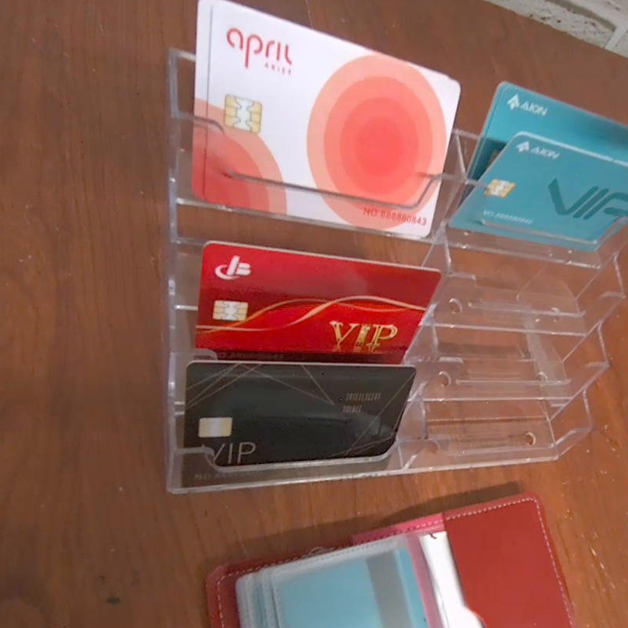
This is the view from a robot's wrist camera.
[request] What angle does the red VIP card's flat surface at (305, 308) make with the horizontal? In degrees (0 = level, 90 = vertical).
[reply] 75°
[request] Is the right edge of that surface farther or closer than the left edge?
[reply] Farther
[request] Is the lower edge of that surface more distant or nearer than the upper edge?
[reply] More distant
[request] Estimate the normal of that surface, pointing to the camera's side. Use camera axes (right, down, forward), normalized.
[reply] [0.16, 0.71, -0.69]
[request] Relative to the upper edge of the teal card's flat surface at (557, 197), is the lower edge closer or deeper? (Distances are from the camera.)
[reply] Deeper
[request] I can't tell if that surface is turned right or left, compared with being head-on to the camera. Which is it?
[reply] Right
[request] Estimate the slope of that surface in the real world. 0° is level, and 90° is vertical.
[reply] 55°
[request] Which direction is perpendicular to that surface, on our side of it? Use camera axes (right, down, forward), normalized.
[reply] [0.22, 0.41, -0.89]
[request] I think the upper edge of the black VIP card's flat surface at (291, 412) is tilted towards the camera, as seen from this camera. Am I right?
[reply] Yep
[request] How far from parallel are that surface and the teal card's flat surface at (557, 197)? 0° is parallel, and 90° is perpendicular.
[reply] 7°
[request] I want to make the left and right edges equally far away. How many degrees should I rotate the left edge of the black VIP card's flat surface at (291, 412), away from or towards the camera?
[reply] Turn it 14° away from the camera
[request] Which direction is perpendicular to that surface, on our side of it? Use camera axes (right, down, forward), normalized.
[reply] [0.21, 0.52, -0.83]
